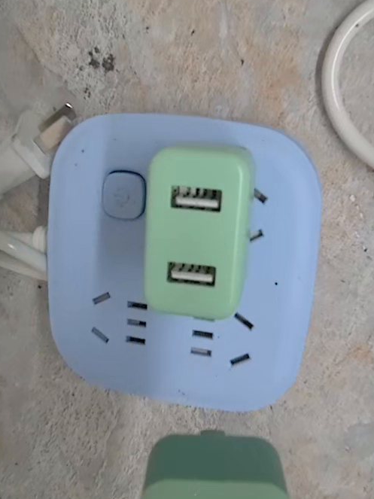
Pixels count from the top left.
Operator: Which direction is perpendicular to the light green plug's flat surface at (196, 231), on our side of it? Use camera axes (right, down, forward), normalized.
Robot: [-0.14, 0.21, -0.97]
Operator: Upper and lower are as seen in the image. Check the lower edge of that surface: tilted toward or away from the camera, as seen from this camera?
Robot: Away.
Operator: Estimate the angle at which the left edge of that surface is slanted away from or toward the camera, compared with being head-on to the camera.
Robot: 7° away.
